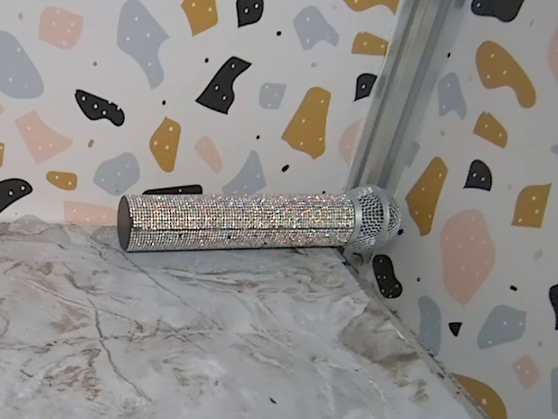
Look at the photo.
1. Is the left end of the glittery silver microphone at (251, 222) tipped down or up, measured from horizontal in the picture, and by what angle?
0 deg
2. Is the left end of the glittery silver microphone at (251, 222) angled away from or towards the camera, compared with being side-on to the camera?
Towards
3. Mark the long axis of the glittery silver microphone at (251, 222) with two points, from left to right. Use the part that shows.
(118, 222) and (399, 222)
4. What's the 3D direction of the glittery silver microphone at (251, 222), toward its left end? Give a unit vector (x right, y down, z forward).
[-0.87, -0.03, -0.49]
